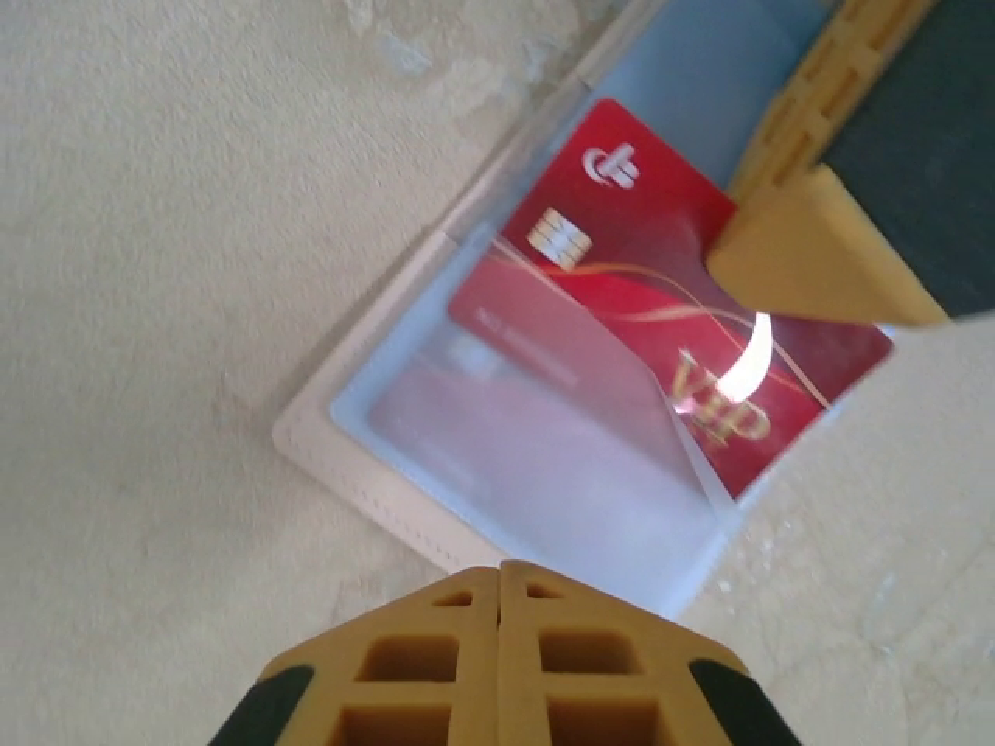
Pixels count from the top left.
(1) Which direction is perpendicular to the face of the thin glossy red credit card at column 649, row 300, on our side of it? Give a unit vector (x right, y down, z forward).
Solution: (-0.03, 0.40, -0.92)
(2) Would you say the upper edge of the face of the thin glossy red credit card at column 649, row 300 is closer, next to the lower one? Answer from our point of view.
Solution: yep
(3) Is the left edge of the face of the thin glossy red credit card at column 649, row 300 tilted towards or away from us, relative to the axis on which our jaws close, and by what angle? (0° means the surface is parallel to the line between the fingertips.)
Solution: away from us by 2°
